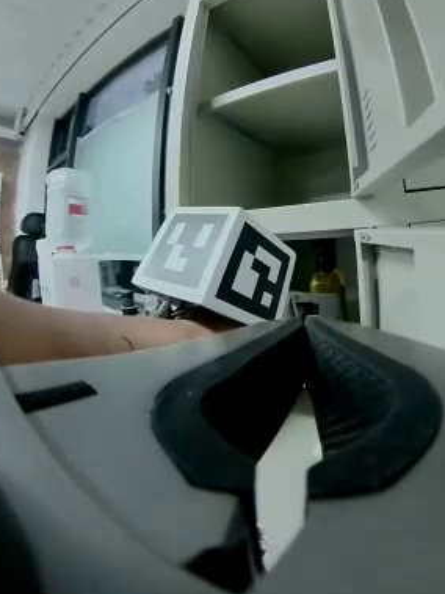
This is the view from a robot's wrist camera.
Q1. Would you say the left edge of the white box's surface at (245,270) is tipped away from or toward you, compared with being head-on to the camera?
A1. Toward.

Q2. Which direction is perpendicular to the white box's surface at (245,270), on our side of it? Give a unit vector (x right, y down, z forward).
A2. x=0.56, y=0.06, z=-0.82

